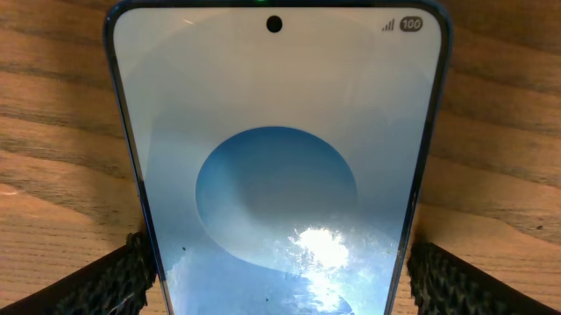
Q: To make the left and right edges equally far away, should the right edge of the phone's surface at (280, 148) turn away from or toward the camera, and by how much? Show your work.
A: Normal (right, down, forward): [-0.03, 0.41, -0.91]
Result: Turn it 2 degrees away from the camera
